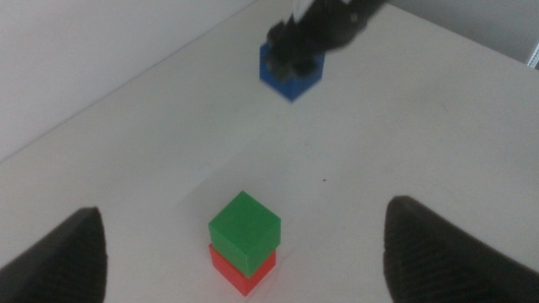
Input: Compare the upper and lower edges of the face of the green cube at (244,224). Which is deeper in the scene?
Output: upper
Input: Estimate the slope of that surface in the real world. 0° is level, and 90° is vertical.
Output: 9°
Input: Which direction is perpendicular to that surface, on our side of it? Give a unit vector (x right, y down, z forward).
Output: (0.00, -0.49, -0.87)
